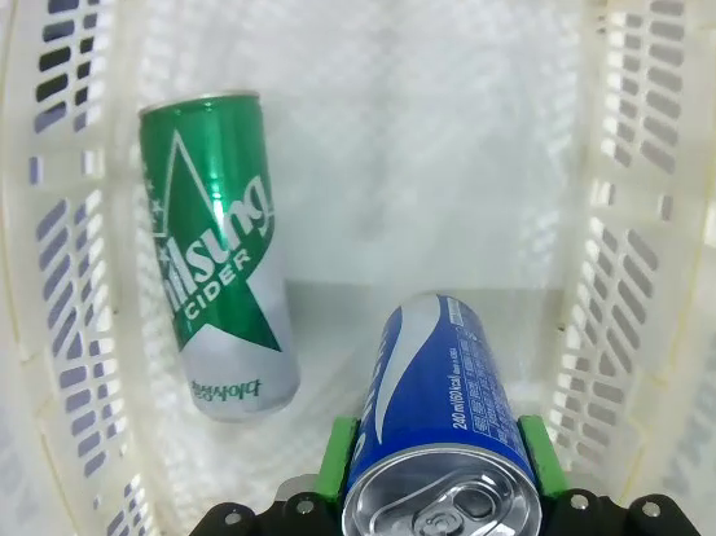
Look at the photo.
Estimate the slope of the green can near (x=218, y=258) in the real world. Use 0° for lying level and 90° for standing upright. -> 0 degrees
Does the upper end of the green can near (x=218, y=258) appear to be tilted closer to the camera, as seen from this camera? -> yes
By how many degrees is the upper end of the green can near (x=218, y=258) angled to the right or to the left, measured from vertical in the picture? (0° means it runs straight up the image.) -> 10 degrees left
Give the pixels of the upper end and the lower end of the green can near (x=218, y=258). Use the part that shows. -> (x=196, y=96) and (x=255, y=417)
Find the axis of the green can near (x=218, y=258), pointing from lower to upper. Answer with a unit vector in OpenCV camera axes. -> x=-0.12, y=-0.96, z=-0.25
